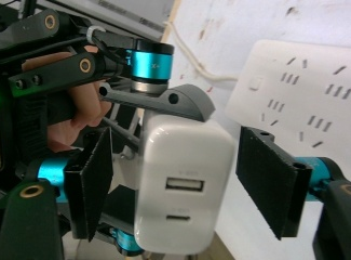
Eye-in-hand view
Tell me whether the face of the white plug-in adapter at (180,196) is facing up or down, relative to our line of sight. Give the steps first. Normal (right, down, forward): x=0.04, y=0.32, z=-0.95
Result: Down.
